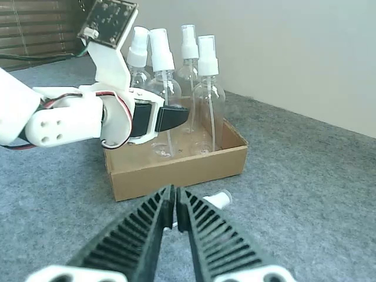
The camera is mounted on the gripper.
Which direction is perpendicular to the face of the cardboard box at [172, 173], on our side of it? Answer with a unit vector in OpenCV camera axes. (0.33, 0.57, -0.75)
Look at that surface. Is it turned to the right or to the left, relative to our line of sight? to the right
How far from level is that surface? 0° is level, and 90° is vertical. 87 deg
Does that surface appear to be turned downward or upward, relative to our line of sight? downward
